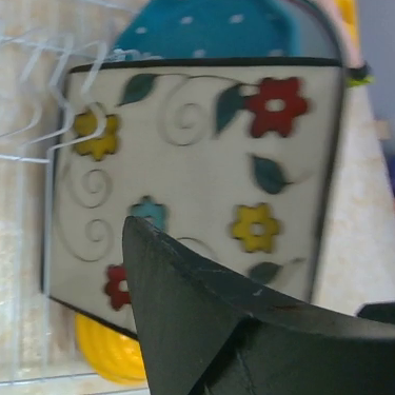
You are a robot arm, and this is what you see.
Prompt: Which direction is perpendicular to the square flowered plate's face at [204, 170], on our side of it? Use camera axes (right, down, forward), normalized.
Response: (-0.41, -0.02, -0.91)

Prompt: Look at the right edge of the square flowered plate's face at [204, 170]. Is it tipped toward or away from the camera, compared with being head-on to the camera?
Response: toward the camera

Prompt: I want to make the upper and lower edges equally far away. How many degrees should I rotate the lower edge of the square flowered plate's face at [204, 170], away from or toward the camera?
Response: turn it away from the camera by 4°

